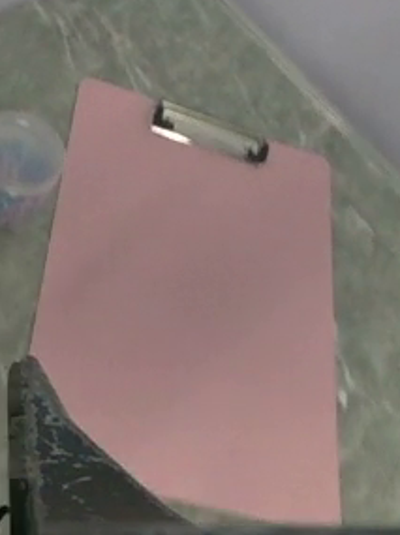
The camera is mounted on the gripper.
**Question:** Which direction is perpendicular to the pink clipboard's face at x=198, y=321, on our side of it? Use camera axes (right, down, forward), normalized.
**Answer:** (0.45, -0.46, -0.77)

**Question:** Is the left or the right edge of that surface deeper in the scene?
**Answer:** the right edge

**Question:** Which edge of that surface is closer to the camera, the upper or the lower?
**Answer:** the lower edge

